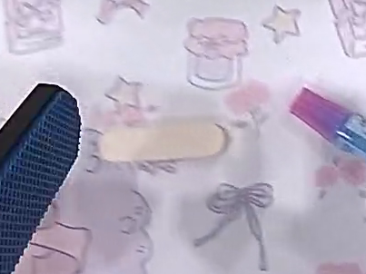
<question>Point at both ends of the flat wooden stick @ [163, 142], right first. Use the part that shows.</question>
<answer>[227, 135] and [98, 147]</answer>
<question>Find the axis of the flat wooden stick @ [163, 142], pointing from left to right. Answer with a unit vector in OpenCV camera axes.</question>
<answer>x=0.98, y=-0.12, z=-0.16</answer>
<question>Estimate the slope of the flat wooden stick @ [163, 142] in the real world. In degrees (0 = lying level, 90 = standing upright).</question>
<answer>3°</answer>
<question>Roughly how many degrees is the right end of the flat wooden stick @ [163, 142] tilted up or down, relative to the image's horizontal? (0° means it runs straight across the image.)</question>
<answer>up by 5°</answer>
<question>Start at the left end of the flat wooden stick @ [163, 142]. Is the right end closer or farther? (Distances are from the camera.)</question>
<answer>closer</answer>
